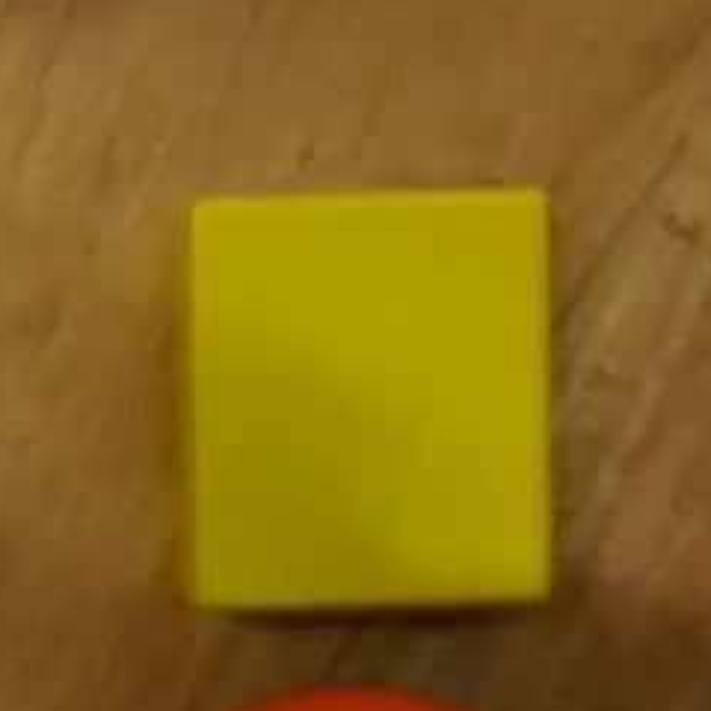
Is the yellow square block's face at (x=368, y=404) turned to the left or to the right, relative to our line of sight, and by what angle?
12 deg to the right.
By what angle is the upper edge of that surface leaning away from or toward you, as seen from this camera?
3 deg toward me.
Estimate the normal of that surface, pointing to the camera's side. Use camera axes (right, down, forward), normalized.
(0.21, 0.03, -0.98)
